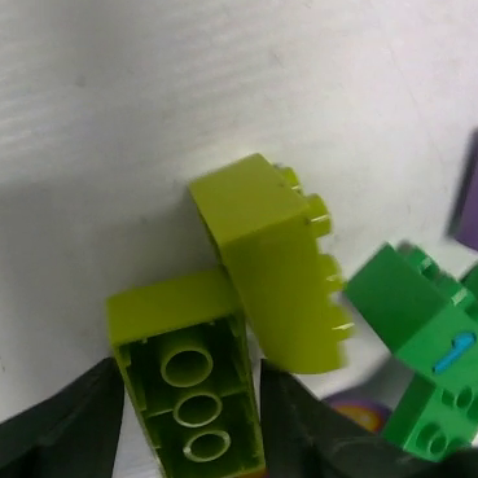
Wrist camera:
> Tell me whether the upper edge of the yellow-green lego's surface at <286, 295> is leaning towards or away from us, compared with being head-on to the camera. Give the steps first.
Normal (right, down, forward): [0.24, 0.45, -0.86]
Result: towards us
